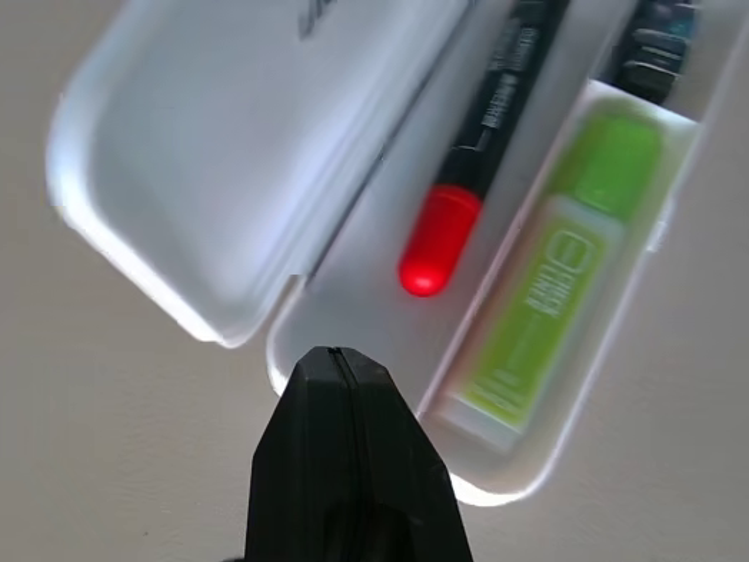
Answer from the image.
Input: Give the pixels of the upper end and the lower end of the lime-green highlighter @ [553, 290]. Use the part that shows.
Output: [634, 115] and [482, 442]
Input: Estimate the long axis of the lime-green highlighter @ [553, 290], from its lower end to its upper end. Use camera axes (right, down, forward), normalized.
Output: (0.44, -0.83, 0.34)
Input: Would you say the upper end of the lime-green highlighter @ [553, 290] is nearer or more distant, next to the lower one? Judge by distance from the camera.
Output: more distant
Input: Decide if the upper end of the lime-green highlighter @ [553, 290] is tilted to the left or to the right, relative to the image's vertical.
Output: right
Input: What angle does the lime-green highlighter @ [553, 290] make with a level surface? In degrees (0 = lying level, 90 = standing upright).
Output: 2 degrees
